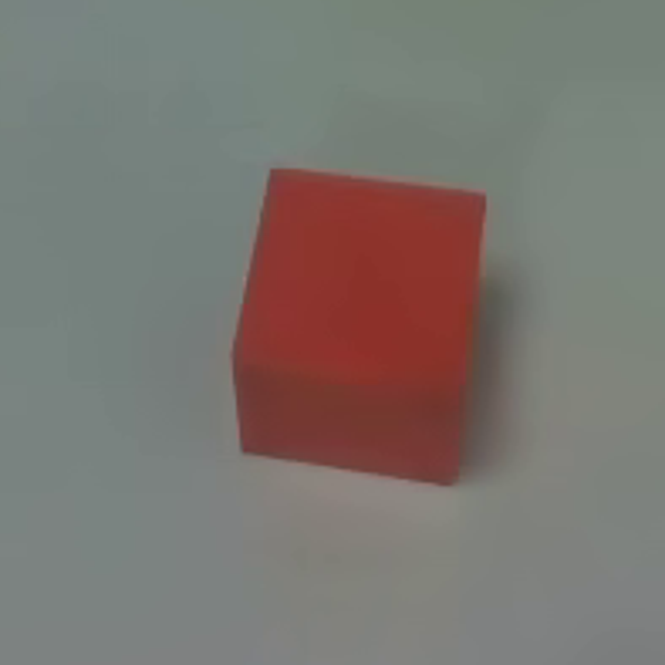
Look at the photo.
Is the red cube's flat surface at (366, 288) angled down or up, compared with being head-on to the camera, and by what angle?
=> 27 deg up.
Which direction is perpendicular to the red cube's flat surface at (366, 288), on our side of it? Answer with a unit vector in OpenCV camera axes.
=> x=0.00, y=-0.43, z=-0.90
